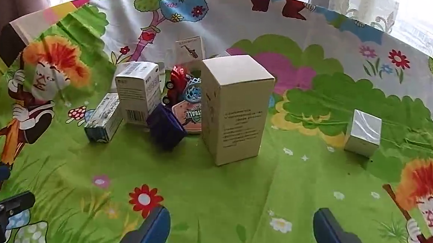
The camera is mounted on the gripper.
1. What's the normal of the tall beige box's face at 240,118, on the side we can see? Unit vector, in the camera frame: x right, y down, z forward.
(0.30, 0.61, -0.74)
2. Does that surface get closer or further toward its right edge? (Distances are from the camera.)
Further.
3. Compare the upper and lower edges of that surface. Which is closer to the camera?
Upper.
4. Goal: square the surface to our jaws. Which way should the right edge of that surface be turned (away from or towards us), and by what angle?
Turn it 22 deg towards us.
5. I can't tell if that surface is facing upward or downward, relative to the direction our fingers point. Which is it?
Down.
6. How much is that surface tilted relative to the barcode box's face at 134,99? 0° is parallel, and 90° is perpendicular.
28 deg.
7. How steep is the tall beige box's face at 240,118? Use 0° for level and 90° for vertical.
89 deg.
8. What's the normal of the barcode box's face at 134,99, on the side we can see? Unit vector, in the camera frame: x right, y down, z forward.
(-0.19, 0.59, -0.79)
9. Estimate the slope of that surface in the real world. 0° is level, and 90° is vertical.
87 deg.
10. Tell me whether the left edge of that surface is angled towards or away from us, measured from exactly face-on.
Away.
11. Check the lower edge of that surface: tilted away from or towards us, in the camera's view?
Away.
